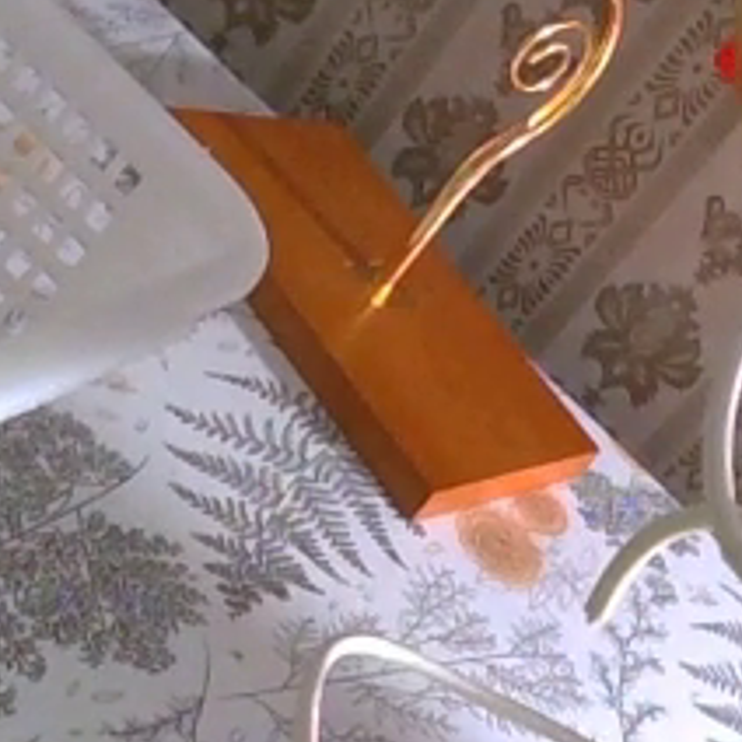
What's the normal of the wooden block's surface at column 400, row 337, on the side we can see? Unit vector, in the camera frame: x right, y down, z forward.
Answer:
[0.51, -0.67, -0.54]
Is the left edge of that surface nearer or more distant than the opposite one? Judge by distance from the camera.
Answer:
Nearer.
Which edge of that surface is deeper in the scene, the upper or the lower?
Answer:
Upper.
